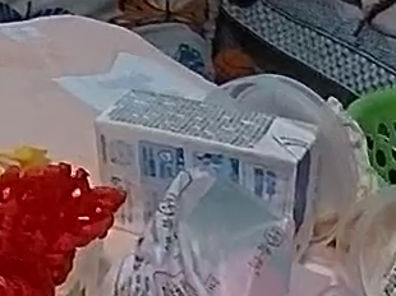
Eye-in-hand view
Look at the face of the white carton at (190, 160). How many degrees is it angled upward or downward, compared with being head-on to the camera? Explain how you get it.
Normal (right, down, forward): [-0.38, 0.38, -0.84]
Result: down by 25 degrees
